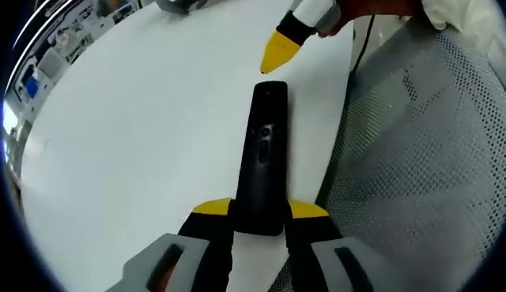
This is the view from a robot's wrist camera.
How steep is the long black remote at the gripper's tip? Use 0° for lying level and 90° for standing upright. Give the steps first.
Ends: lower column 256, row 234; upper column 272, row 80
Axis, upper to lower (right, down, forward): (-0.12, 0.93, -0.35)
Up: (-0.06, -0.43, -0.90)
Result: 4°.
